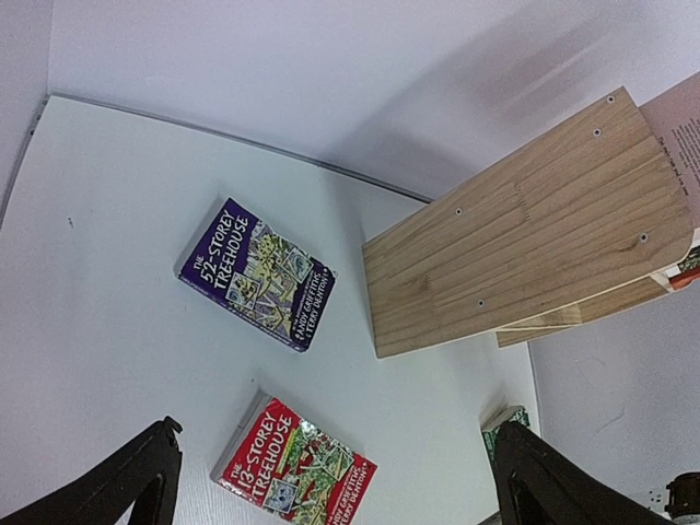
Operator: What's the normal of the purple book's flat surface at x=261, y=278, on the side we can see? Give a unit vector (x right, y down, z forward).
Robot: x=0.59, y=-0.33, z=-0.73
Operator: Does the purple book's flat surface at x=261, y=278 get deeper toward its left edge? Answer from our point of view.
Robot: no
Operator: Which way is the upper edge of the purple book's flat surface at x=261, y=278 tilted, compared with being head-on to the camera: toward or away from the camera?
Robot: away
